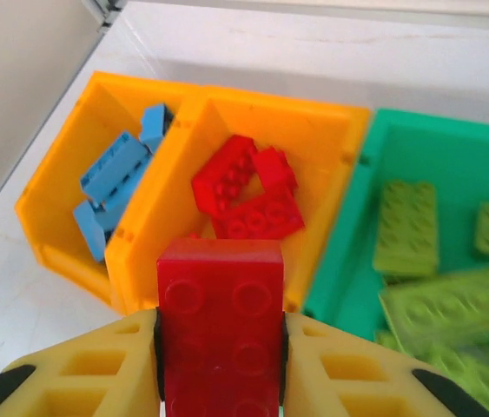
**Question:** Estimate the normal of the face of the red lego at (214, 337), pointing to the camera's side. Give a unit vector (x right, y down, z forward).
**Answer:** x=0.02, y=0.13, z=-0.99

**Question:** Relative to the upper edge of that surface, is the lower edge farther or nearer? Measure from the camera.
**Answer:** Farther

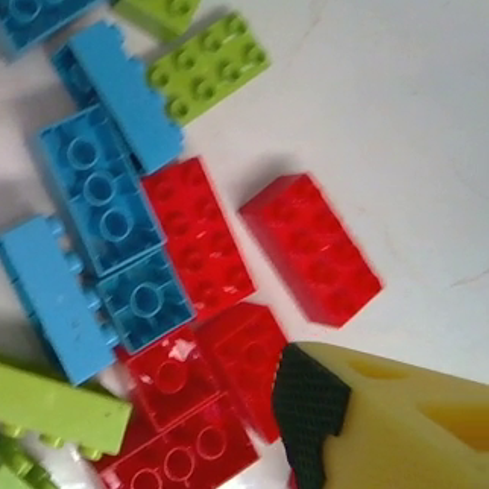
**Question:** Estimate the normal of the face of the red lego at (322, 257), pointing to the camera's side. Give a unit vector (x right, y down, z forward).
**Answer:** x=0.51, y=-0.01, z=-0.86

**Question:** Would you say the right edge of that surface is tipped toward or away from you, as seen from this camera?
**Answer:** Away

